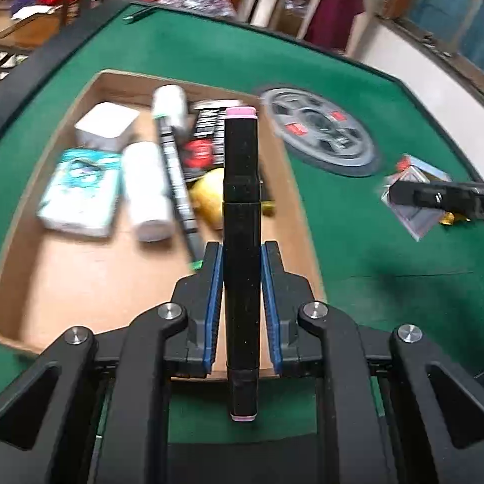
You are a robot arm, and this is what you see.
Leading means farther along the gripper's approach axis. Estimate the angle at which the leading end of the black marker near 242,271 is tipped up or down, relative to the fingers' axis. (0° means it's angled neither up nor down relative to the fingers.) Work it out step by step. Ends: upper 241,118; lower 243,422
Axis, lower to upper (right, down, forward): x=-0.01, y=-0.97, z=-0.24
Fingers: x=-0.01, y=-0.48, z=0.88
Result: Up by 75 degrees.
